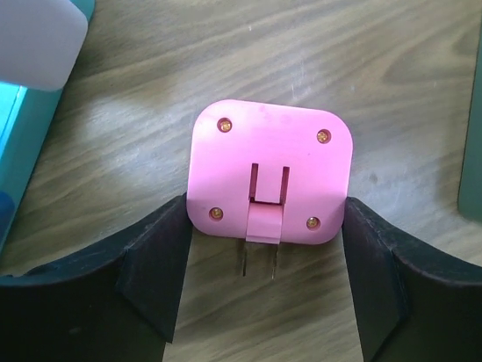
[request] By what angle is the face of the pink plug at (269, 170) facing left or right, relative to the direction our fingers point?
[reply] 5 deg right.
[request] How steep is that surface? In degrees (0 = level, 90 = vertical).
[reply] 3 deg.
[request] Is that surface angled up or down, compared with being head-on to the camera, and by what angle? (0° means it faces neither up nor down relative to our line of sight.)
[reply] 6 deg down.
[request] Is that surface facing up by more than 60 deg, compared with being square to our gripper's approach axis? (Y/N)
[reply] N
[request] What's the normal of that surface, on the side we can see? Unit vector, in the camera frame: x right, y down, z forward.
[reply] [-0.06, 0.14, -0.99]
